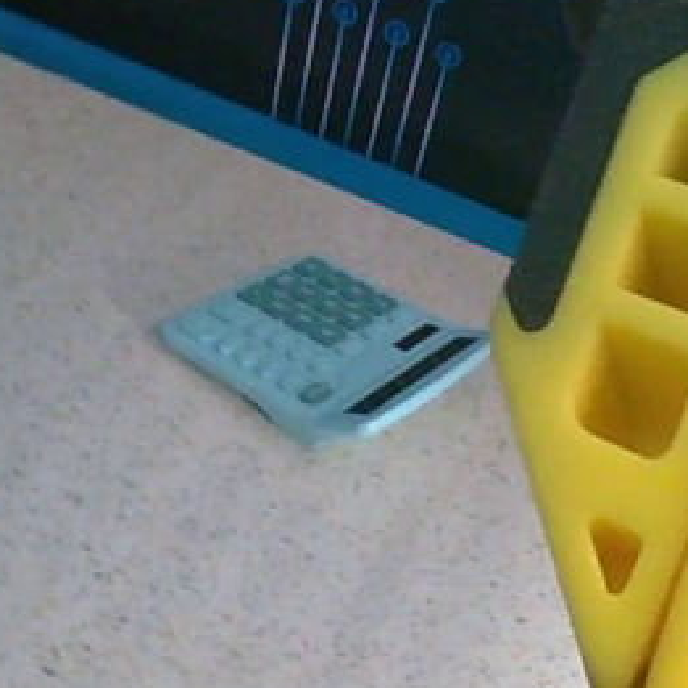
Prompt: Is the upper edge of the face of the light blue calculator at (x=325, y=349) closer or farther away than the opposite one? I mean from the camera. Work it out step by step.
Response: Normal (right, down, forward): [0.05, -0.81, -0.58]
Result: farther away

